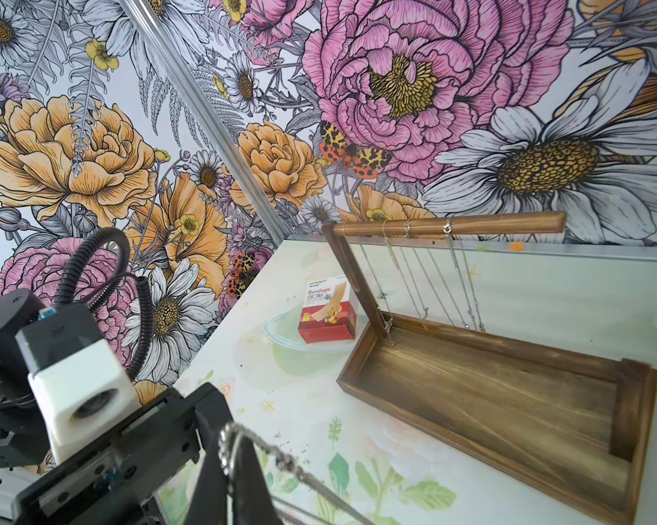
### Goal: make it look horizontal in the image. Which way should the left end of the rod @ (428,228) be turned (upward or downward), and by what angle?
turn it 2° up

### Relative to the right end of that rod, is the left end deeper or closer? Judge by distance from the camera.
deeper

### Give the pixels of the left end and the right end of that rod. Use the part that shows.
(333,231) and (565,223)

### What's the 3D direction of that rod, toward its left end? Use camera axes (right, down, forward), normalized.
x=-0.82, y=-0.05, z=0.57

